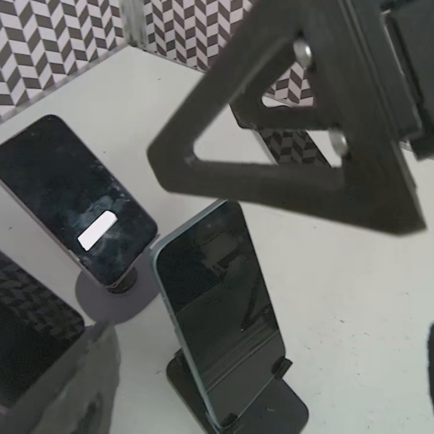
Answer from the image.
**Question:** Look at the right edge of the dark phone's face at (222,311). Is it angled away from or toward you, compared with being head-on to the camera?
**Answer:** Away.

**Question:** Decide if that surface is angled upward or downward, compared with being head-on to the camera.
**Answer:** Down.

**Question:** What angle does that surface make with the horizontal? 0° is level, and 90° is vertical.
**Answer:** 64 deg.

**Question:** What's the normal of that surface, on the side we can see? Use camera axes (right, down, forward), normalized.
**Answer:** x=0.54, y=0.28, z=-0.79

